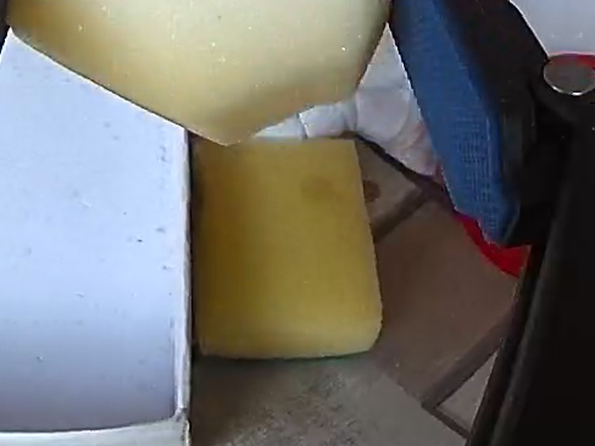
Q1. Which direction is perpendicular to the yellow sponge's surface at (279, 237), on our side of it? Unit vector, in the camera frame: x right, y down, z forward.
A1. (0.09, -0.48, -0.87)

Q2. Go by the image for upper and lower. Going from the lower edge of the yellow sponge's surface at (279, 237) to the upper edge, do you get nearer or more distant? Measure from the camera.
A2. More distant.

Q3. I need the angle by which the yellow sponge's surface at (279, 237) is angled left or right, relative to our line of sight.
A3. Right by 5 degrees.

